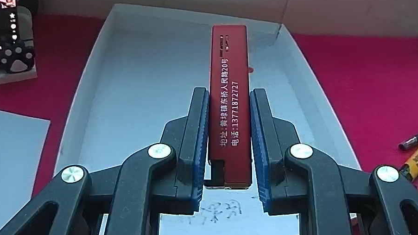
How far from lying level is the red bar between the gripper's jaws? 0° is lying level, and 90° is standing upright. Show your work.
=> Ends: upper 228,24; lower 230,189
Axis, lower to upper (right, down, forward): x=0.03, y=-0.92, z=0.40
Up: x=0.17, y=-0.64, z=-0.75
Result: 17°.
